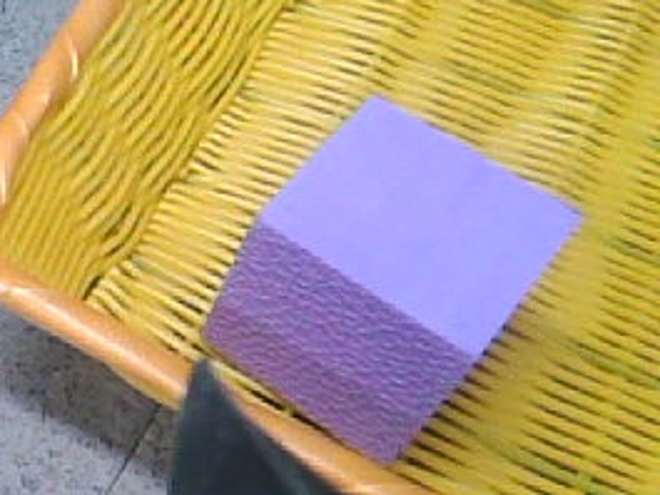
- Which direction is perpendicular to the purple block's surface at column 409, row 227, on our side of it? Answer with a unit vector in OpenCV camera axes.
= x=0.31, y=-0.57, z=-0.76
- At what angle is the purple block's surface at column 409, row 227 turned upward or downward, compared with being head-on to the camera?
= Up by 39°
